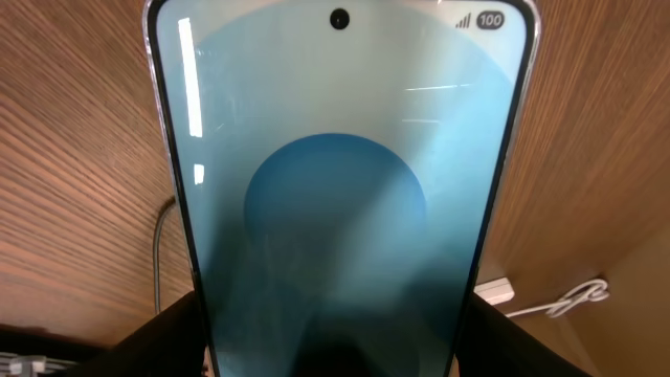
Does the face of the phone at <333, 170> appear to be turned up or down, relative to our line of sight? down
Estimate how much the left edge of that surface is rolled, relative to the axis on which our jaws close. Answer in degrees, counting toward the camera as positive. -1
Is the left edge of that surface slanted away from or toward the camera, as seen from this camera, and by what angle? away by 2 degrees
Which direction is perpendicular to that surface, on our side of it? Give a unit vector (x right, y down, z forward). x=-0.03, y=0.40, z=-0.91
